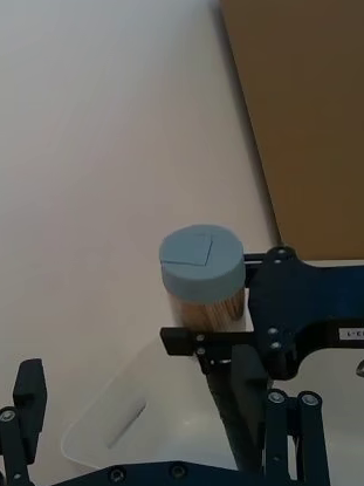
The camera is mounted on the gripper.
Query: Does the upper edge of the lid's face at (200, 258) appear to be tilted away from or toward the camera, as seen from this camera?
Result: away
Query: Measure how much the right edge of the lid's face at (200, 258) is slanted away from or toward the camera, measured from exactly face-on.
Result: toward by 2°
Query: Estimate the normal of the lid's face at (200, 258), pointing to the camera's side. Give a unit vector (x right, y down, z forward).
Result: [-0.05, -0.73, -0.68]
